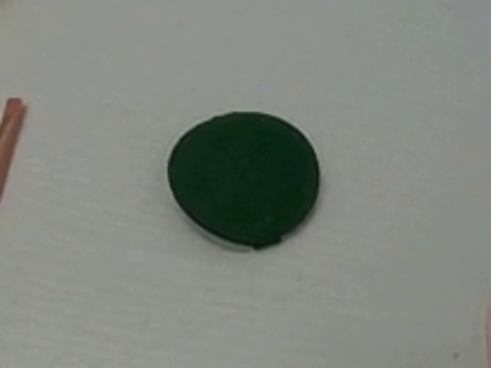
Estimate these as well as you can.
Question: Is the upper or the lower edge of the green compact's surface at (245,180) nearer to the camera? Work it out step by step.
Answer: Normal (right, down, forward): (0.00, -0.51, -0.86)
Result: The lower edge.

